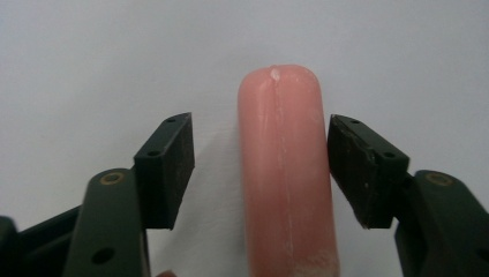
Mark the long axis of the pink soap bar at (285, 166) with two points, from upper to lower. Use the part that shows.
(280, 65) and (290, 276)
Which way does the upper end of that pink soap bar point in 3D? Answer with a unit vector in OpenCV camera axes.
[-0.03, -0.99, 0.13]
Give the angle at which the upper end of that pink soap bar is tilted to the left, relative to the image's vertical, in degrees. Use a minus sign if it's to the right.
3
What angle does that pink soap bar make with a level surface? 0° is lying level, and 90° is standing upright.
0°.
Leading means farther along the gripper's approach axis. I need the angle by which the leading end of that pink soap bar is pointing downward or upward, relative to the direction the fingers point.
65° upward.
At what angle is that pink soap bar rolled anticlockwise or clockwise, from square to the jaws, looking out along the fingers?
2° anticlockwise.
